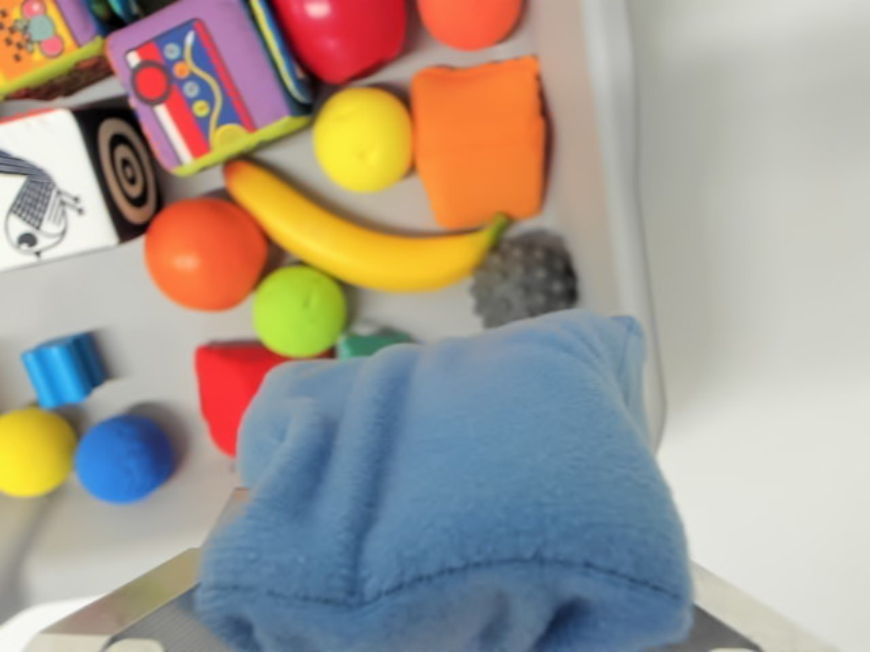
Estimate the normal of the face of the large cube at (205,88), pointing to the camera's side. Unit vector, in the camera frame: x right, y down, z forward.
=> x=0.01, y=0.30, z=-0.95
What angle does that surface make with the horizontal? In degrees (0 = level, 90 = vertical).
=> 0 degrees
